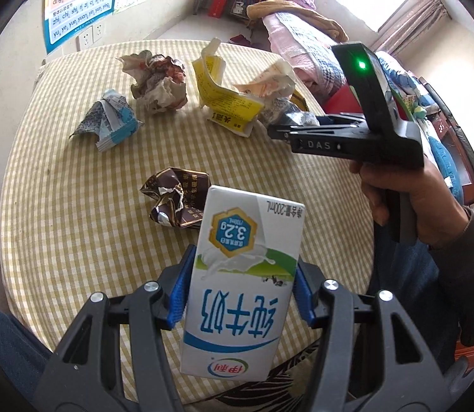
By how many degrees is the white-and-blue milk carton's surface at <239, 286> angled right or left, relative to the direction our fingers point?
Right by 7 degrees.
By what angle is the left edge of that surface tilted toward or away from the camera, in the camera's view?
Toward by 7 degrees.
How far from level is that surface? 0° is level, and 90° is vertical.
17 degrees.
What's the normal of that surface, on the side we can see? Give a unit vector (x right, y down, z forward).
[0.10, -0.20, -0.97]
